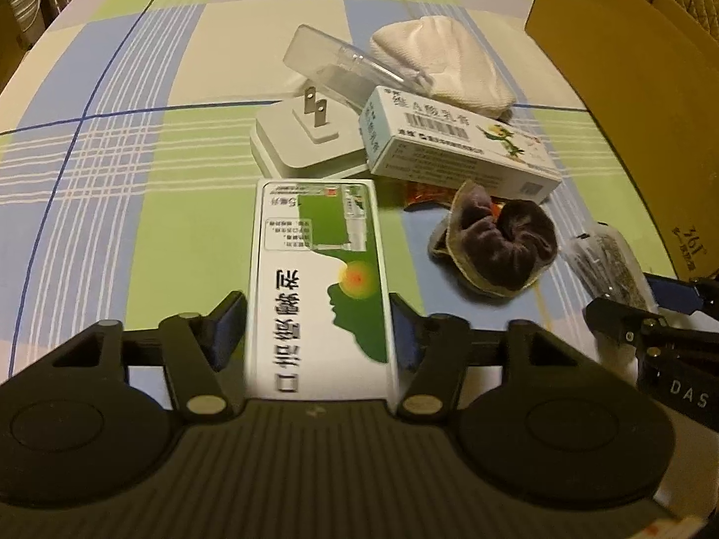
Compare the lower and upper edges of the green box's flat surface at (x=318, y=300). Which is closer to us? Lower
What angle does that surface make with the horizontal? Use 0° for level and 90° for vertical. 3°
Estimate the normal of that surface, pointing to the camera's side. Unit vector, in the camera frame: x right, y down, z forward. (0.13, -0.44, -0.89)
